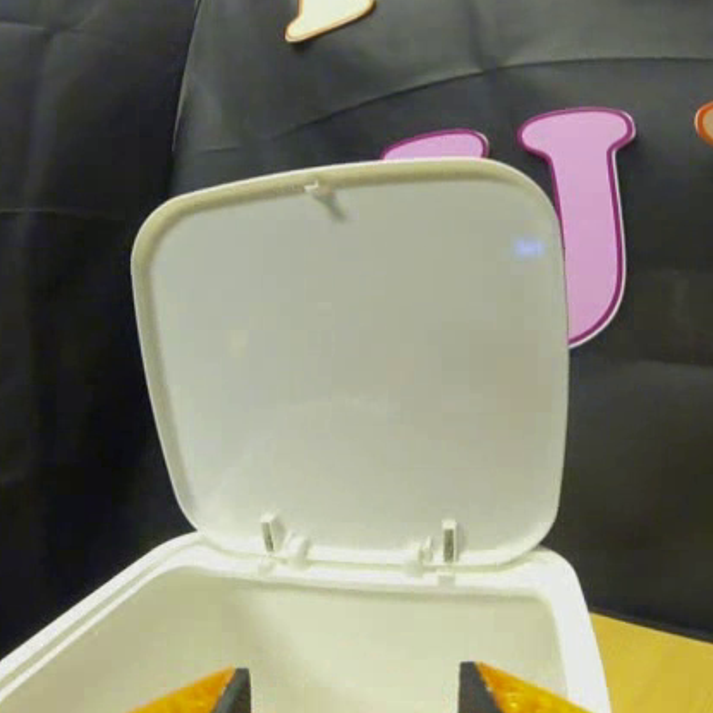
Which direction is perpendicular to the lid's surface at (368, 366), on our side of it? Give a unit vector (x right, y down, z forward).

x=-0.22, y=0.19, z=-0.96

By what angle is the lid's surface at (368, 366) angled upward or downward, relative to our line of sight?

12° down

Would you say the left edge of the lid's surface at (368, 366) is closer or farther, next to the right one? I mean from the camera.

farther

